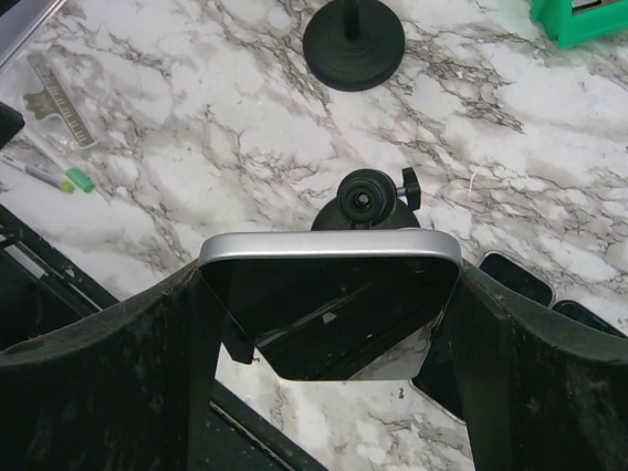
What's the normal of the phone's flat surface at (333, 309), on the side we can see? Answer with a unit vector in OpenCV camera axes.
(-0.03, 0.84, -0.55)

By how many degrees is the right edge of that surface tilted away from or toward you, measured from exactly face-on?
0 degrees

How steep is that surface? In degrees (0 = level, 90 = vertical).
67 degrees

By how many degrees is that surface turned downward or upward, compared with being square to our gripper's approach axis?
4 degrees downward

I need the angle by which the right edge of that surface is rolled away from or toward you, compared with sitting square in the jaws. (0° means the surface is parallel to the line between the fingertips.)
1 degree away from me

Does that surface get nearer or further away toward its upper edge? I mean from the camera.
nearer

